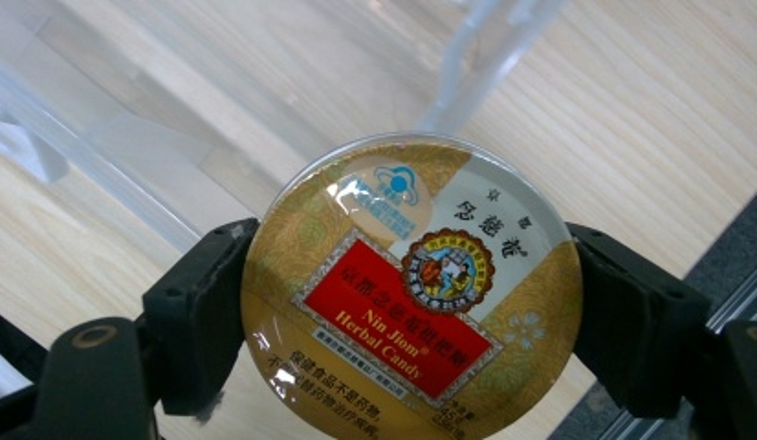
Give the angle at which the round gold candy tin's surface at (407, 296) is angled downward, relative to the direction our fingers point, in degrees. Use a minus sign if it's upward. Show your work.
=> Normal (right, down, forward): x=0.00, y=0.22, z=-0.98
Fingers: x=-0.03, y=-0.31, z=0.95
Result: -5
